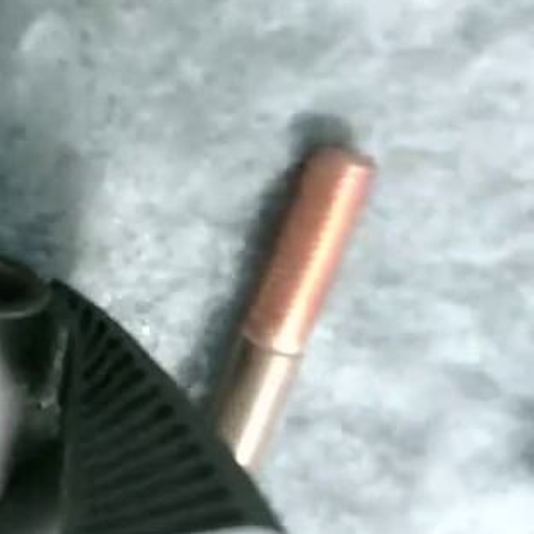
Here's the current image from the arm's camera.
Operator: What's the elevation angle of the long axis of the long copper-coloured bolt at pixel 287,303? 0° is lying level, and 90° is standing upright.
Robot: 2°
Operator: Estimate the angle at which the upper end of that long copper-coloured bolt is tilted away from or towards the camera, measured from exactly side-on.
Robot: 23° towards the camera
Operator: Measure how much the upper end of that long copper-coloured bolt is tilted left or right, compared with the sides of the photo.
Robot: 21° right
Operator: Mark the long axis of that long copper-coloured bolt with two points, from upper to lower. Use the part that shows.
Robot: 346,149 and 228,459
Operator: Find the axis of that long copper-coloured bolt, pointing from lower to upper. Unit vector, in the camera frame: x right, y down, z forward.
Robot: x=0.32, y=-0.88, z=-0.35
